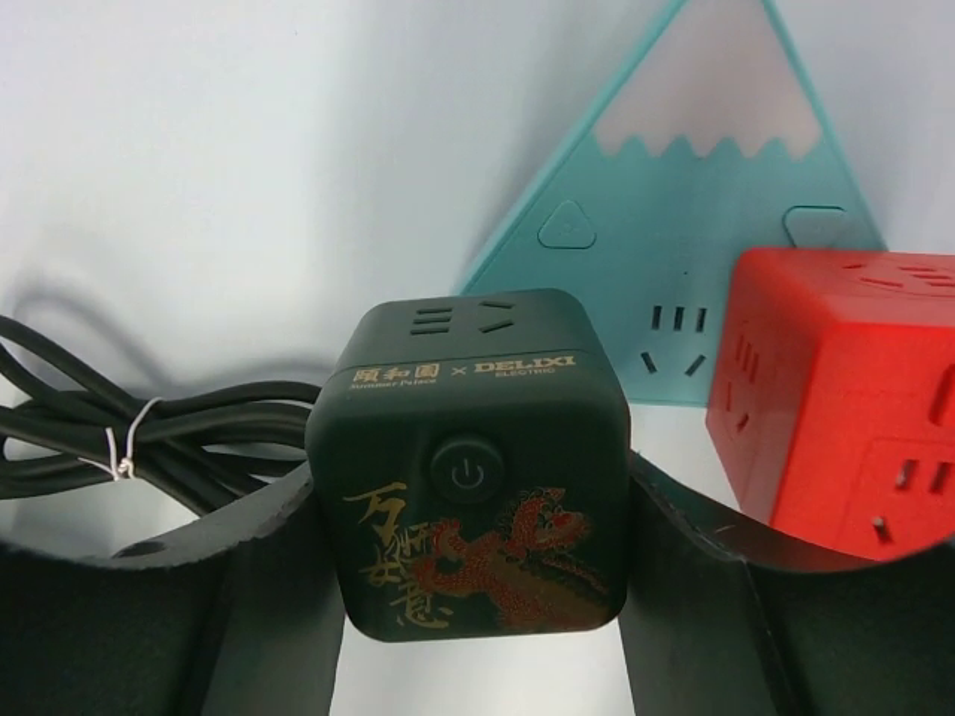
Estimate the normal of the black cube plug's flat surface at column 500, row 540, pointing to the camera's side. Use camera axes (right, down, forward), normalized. x=-0.02, y=0.32, z=-0.95
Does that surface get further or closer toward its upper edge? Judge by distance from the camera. Closer
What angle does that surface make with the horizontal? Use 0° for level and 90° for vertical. 9°
